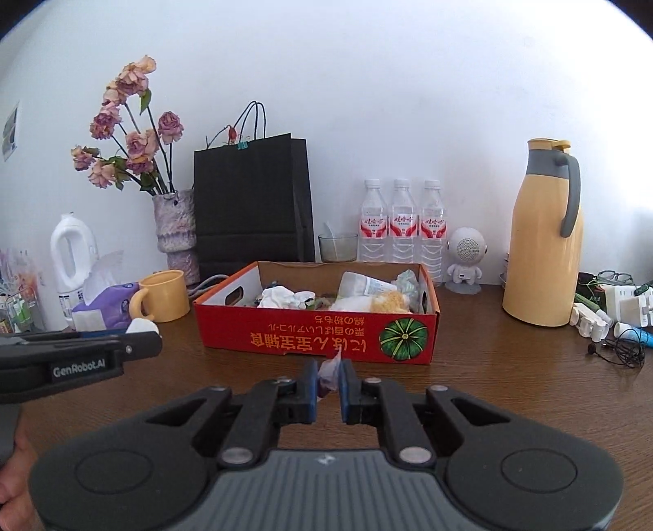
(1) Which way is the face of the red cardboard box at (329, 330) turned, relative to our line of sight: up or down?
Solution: down
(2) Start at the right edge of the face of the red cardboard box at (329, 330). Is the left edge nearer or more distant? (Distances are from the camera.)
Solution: more distant
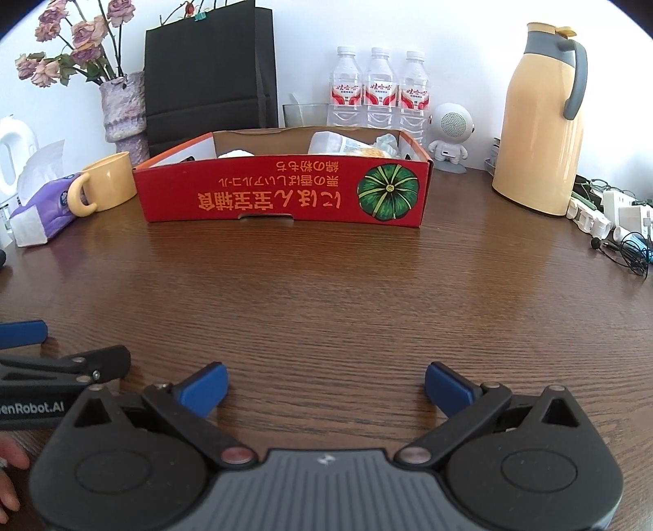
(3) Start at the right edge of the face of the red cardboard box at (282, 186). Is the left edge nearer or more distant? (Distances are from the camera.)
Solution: more distant
